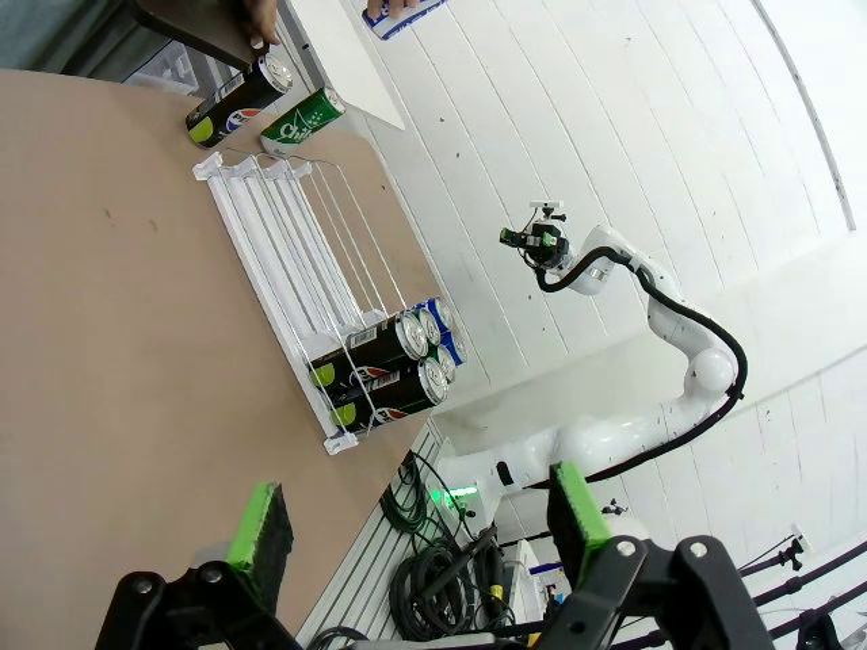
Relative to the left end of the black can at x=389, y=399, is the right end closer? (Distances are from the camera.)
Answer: yes
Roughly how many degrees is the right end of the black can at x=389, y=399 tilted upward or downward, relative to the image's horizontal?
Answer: 22 degrees upward
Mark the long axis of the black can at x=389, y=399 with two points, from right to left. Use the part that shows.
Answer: x=445, y=376 and x=333, y=421
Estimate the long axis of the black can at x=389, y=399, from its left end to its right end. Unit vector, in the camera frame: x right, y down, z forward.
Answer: (0.87, -0.39, -0.30)
